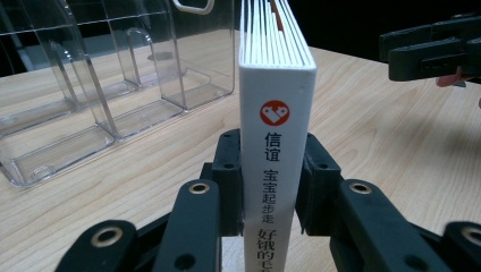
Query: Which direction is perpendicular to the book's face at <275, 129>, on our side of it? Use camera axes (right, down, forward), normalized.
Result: (-0.05, 0.56, -0.83)
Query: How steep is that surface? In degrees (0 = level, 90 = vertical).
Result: 89°
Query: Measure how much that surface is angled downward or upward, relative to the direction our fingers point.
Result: Downward by 17°
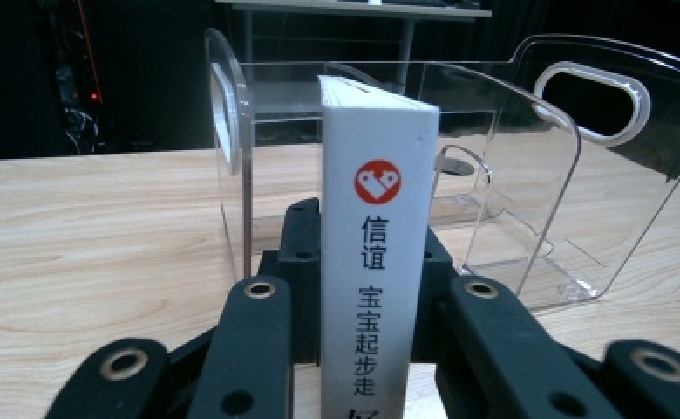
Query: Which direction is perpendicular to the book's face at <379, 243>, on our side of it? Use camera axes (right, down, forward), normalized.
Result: (0.03, 0.37, -0.93)
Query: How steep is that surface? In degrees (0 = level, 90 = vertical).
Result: 81°
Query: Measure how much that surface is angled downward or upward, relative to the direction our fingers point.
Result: Downward by 5°
